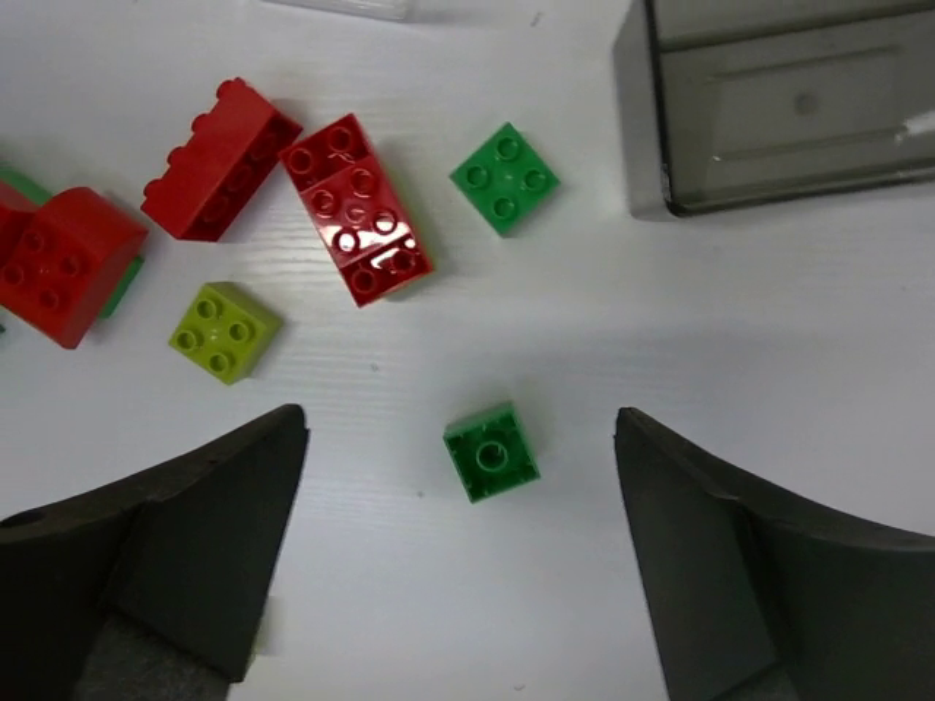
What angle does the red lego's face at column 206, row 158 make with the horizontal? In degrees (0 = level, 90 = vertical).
1°.
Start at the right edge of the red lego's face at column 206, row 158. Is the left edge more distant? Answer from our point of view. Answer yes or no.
Yes.
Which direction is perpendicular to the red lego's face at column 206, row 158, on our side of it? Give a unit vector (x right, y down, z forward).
[-0.07, 0.15, -0.99]
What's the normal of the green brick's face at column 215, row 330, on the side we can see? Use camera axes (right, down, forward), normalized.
[-0.05, 0.15, -0.99]
